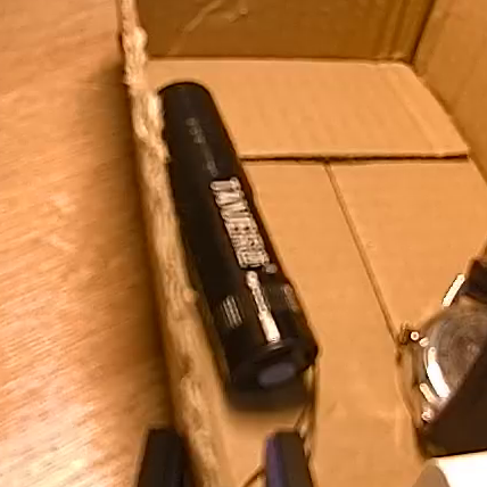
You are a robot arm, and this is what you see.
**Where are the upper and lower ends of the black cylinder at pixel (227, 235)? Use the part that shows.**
(176, 82) and (276, 388)

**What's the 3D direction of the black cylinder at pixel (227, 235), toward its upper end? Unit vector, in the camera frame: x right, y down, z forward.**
(-0.27, -0.78, 0.56)

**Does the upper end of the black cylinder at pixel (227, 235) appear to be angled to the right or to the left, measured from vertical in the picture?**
Left.

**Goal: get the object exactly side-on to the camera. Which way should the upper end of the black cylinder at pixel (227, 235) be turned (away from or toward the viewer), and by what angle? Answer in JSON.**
{"turn": "toward", "degrees": 38}

